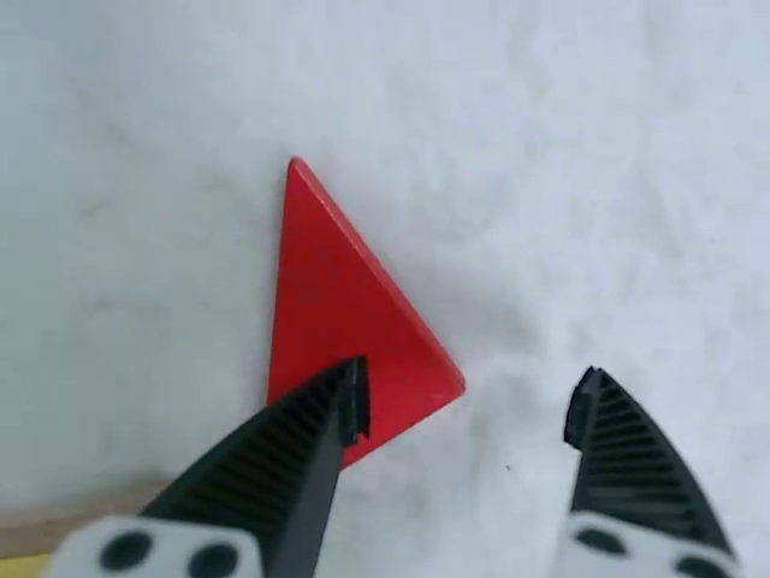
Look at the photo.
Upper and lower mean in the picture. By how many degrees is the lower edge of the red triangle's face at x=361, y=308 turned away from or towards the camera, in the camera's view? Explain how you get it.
Normal (right, down, forward): (-0.13, 0.17, -0.98)
Result: 12° away.

